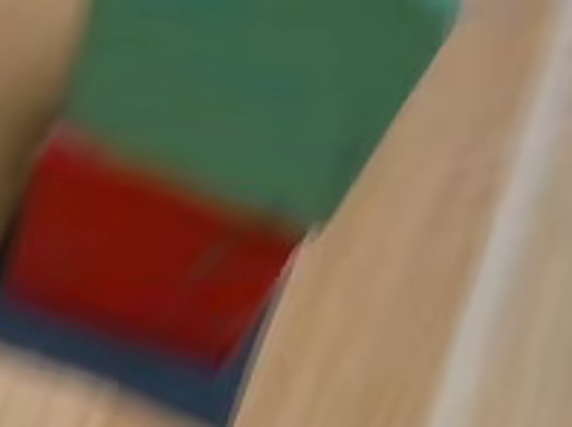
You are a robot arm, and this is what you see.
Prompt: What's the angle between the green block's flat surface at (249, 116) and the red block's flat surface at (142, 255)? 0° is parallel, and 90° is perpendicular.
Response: 4°.

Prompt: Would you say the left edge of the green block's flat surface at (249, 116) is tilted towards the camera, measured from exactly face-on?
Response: No.

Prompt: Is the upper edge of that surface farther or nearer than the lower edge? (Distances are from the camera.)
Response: Nearer.

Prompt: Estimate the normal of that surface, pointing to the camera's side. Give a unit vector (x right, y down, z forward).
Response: x=-0.17, y=0.66, z=-0.73

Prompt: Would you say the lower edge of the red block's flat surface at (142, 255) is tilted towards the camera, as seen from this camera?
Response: No.

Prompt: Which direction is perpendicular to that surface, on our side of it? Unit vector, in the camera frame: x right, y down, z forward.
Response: x=-0.18, y=0.71, z=-0.68

